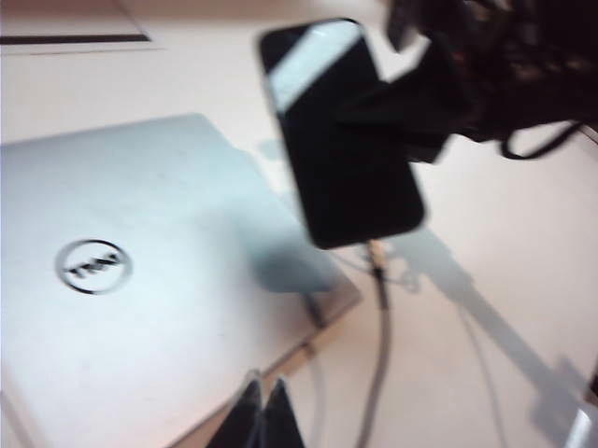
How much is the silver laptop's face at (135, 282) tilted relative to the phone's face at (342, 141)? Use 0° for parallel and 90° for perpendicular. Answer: 37 degrees
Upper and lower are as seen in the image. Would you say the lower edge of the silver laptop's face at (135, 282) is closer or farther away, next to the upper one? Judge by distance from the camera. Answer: closer
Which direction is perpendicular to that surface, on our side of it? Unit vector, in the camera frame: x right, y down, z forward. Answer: [0.39, -0.62, -0.68]
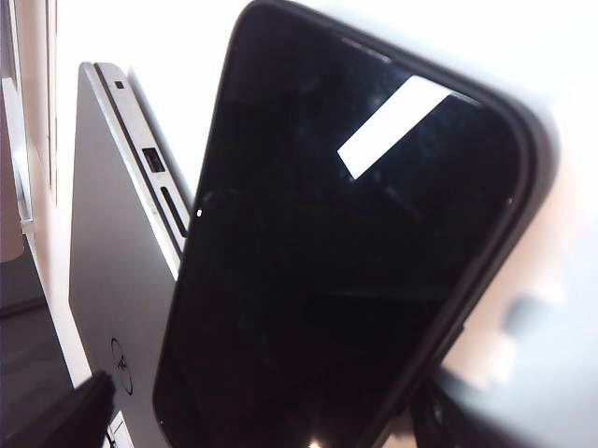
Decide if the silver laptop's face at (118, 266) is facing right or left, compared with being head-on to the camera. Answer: left
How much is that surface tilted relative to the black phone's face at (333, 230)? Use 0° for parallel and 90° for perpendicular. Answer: 6 degrees
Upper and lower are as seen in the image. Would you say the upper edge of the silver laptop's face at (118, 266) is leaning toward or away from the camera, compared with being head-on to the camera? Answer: toward
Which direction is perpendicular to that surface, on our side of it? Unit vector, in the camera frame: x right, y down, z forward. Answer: [-0.78, 0.21, -0.59]
